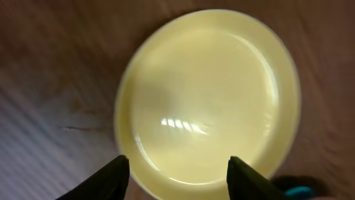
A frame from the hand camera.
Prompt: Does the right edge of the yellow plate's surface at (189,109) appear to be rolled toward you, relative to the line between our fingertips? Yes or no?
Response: no

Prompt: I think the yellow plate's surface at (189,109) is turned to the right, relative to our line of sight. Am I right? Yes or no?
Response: yes

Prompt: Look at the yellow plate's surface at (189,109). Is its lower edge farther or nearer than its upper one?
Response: farther

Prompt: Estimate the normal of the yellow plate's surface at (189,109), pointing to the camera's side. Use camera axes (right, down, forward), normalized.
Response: (0.25, 0.16, -0.95)

